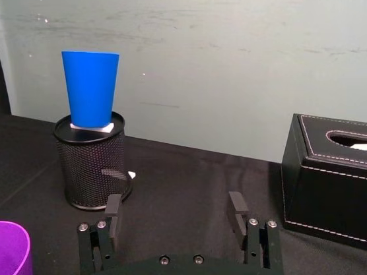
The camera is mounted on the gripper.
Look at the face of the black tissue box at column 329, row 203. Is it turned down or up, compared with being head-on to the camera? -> down
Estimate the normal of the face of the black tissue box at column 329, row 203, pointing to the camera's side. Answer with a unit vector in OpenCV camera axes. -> (-0.30, 0.43, -0.85)
